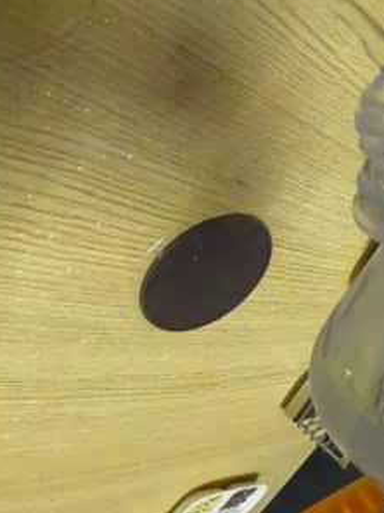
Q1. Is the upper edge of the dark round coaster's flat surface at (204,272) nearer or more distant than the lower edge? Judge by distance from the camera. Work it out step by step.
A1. Normal (right, down, forward): (0.52, 0.58, -0.62)
Result: nearer

